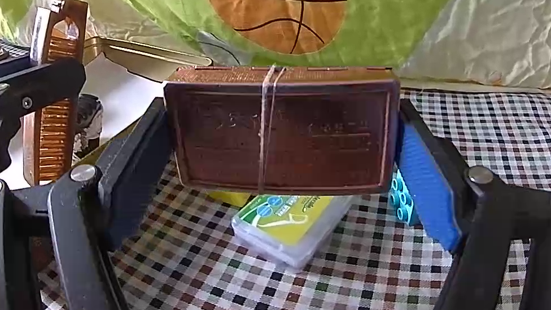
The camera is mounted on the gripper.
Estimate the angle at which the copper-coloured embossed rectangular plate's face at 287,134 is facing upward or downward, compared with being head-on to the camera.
Downward by 26 deg
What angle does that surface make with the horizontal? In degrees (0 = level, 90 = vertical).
78 deg
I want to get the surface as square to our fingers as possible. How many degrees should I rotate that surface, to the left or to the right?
Turn it to the right by 6 deg
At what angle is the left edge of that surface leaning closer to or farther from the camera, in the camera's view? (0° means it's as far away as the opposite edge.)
Farther from the camera by 6 deg
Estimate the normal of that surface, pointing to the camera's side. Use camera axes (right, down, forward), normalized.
[-0.12, 0.48, -0.87]
